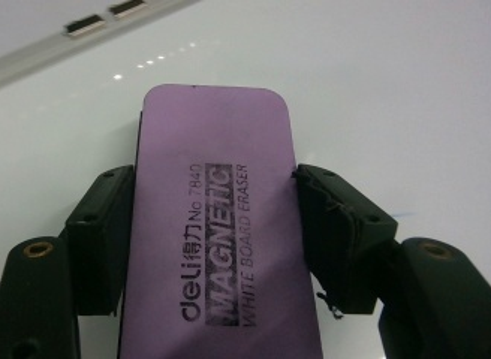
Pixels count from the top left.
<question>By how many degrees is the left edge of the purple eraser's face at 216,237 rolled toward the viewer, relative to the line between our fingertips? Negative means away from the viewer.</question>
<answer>3</answer>
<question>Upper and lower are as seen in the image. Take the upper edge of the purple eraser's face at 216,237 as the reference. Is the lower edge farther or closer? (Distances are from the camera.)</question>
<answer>Closer.</answer>
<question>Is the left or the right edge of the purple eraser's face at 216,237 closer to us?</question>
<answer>Left.</answer>
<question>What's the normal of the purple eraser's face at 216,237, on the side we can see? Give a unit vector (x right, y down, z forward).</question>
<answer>(0.22, -0.43, -0.87)</answer>
